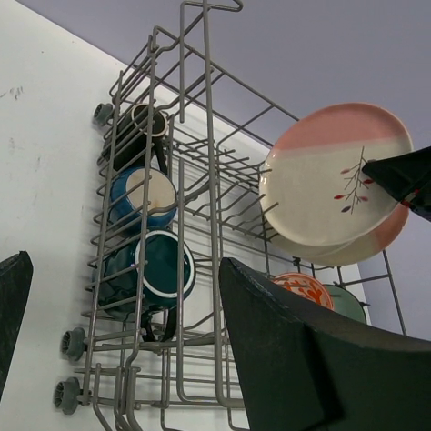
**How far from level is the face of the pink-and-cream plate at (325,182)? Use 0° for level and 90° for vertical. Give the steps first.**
Normal (right, down, forward): x=-0.62, y=-0.30, z=-0.73
Up: x=0.68, y=-0.36, z=-0.64
Result: 81 degrees.

